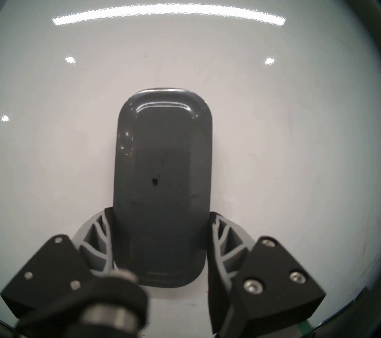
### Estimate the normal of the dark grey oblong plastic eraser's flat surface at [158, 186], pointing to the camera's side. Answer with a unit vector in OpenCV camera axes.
x=0.07, y=0.07, z=-1.00

